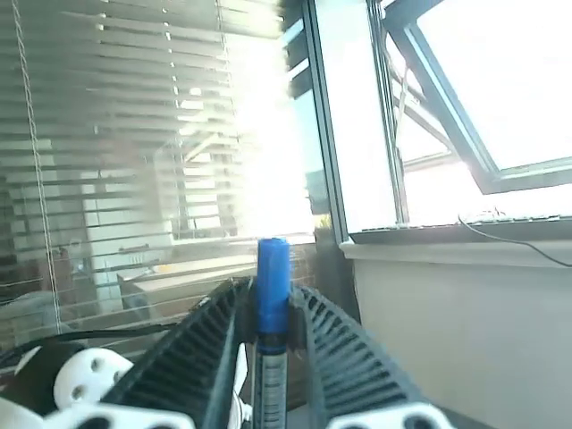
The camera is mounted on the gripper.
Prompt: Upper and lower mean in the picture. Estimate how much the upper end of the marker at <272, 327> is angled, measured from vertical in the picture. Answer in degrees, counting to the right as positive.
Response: 2

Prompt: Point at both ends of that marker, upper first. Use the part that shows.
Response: <275, 238> and <268, 428>

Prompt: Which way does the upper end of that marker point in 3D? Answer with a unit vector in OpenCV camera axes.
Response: x=0.04, y=-1.00, z=-0.04

